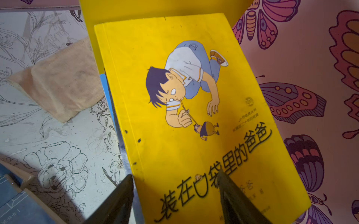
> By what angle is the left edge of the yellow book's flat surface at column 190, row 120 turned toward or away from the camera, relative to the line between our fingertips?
Toward the camera by 14 deg
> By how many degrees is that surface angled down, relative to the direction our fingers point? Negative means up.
-41
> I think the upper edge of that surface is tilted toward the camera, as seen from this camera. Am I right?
No
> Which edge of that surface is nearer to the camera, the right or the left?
The left edge
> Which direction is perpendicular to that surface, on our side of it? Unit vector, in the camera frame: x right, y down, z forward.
(0.27, -0.22, -0.94)
